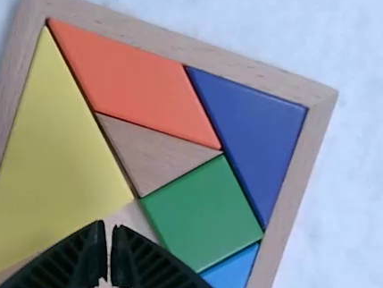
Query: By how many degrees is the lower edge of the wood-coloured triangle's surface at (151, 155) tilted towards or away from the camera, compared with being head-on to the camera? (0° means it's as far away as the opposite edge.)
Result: Towards by 4 deg
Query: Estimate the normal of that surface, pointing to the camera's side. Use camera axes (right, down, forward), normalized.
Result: x=0.20, y=-0.09, z=-0.97
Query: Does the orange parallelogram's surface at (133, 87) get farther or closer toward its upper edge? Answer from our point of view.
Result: Farther
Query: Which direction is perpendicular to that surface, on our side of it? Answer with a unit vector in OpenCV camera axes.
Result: x=0.20, y=-0.08, z=-0.98
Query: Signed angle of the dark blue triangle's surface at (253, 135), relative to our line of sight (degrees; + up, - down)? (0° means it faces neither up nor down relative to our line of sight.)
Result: 6
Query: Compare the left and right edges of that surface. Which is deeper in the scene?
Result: Right
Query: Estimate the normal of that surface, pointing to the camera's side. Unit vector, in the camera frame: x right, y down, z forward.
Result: x=0.23, y=-0.09, z=-0.97
